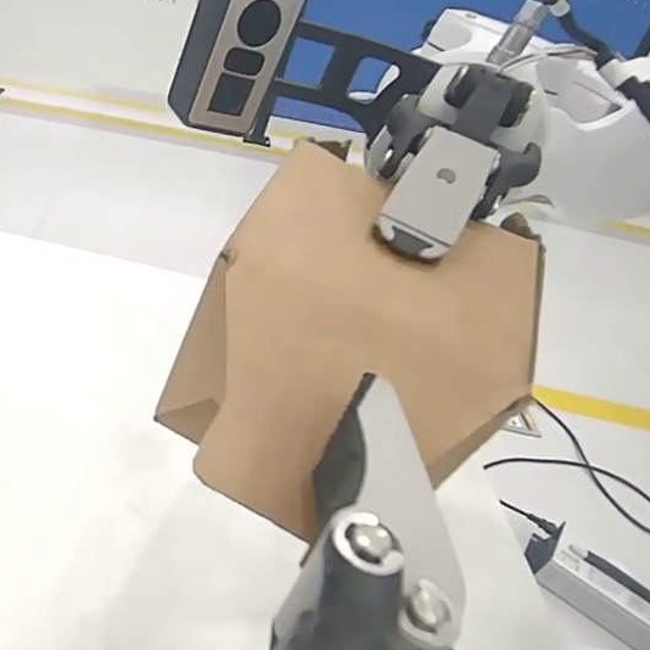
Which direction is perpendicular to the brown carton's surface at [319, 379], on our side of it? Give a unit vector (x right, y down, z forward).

[0.20, -0.31, -0.93]

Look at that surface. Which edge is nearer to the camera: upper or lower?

the lower edge

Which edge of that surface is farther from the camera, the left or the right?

the right edge

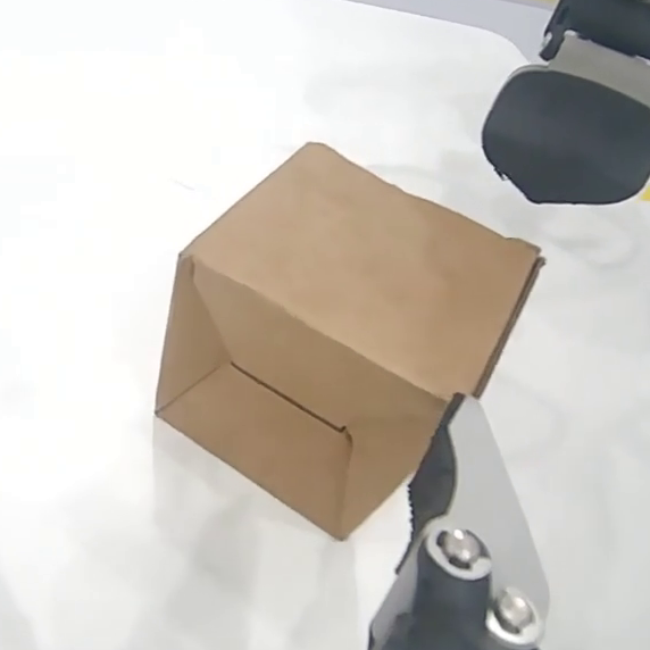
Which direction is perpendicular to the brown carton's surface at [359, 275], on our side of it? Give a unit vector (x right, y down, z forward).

[0.26, -0.65, -0.71]

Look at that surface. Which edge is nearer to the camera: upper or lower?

the lower edge

